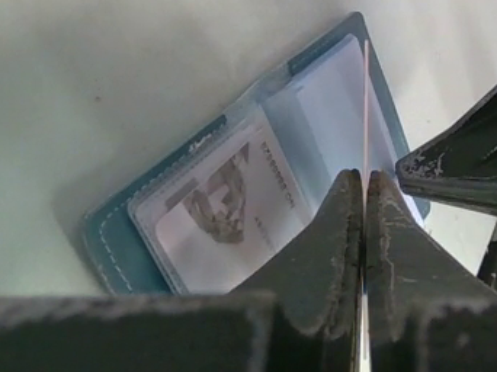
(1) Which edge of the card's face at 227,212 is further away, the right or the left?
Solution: right
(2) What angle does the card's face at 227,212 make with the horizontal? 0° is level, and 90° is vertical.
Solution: 2 degrees
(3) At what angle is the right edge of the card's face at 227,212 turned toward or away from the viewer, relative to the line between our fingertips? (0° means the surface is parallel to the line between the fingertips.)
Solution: away by 57 degrees
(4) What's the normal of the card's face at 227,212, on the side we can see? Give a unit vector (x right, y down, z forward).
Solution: [0.72, -0.06, -0.70]
